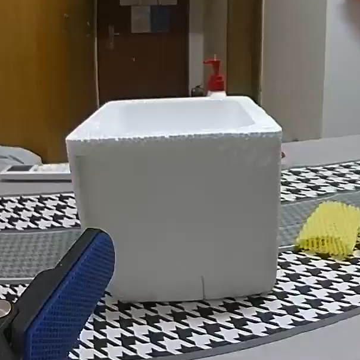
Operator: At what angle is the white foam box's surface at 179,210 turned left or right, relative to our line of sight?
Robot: 0°
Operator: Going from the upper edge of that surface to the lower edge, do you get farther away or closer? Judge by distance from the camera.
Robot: Farther away
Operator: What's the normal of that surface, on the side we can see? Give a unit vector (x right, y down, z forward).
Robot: (-0.01, 0.37, -0.93)
